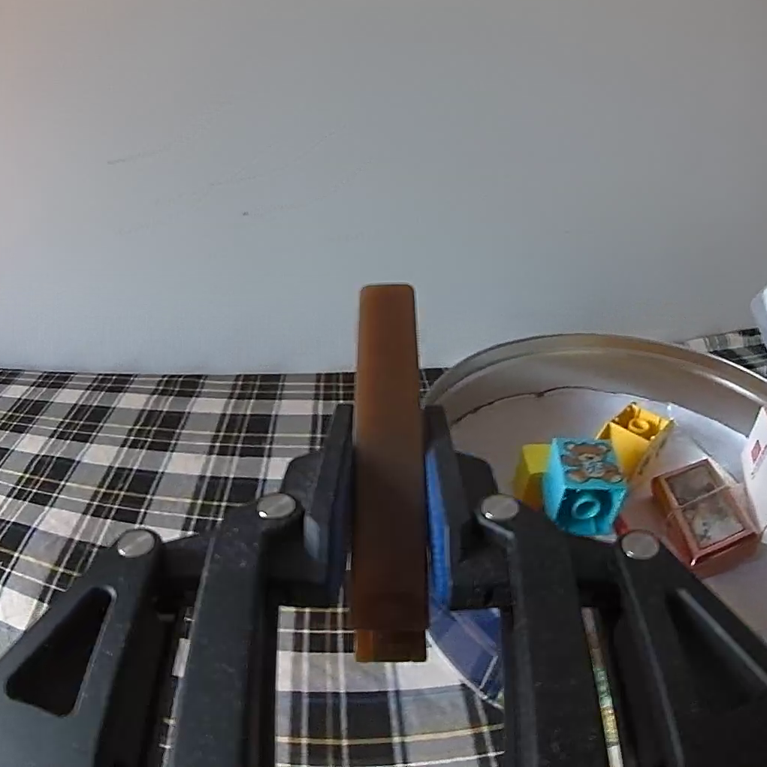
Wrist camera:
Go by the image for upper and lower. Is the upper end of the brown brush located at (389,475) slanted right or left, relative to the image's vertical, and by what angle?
1° left

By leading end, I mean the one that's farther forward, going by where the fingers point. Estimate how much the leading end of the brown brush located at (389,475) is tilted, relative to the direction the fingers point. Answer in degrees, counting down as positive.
-37

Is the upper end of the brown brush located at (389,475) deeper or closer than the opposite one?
Deeper

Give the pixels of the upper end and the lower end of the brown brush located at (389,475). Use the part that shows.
(385,285) and (393,661)

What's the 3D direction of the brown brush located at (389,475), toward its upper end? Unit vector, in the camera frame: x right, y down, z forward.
(-0.01, -0.88, 0.47)

